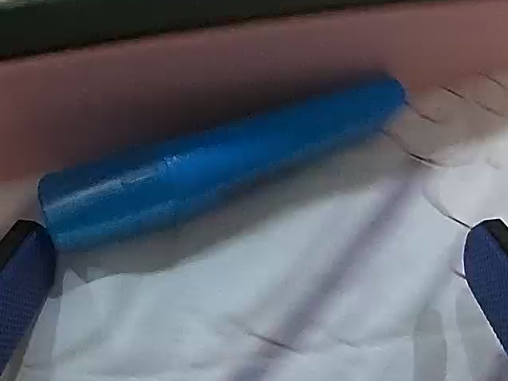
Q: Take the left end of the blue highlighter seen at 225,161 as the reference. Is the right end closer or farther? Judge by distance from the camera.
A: farther
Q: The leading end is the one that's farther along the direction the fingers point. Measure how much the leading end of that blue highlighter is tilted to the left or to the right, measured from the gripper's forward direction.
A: right by 61 deg
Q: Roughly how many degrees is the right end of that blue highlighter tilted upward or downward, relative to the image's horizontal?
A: up by 20 deg
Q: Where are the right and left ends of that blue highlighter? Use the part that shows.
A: 404,91 and 45,224
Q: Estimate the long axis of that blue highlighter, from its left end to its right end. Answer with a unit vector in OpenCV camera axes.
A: [0.86, -0.36, 0.35]
